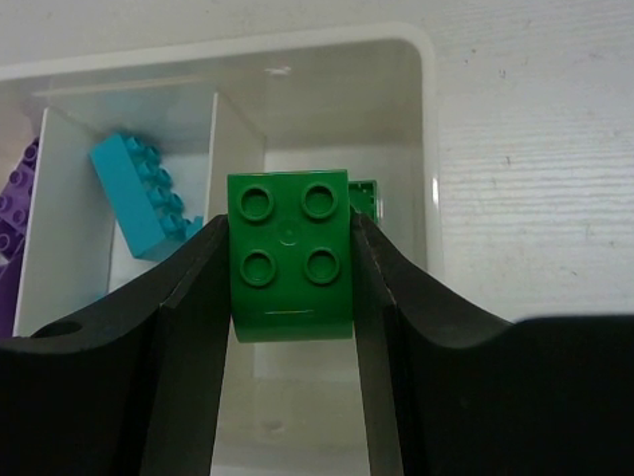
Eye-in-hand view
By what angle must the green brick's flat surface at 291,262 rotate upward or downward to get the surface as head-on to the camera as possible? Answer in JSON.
{"turn": "none", "degrees": 0}

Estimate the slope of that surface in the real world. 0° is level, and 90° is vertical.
15 degrees

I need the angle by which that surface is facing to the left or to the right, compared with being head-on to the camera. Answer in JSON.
{"direction": "left", "degrees": 2}

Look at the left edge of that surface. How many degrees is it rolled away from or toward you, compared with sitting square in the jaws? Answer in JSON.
{"direction": "none", "degrees": 0}

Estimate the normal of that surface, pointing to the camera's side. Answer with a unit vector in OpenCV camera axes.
(0.01, -0.05, -1.00)

